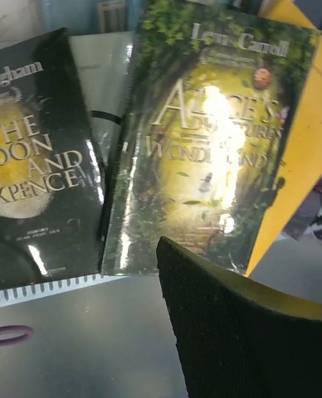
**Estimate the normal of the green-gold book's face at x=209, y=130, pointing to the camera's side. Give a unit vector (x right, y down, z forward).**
x=0.47, y=0.30, z=-0.83

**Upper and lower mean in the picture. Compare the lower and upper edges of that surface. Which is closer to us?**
upper

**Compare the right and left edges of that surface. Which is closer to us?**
left

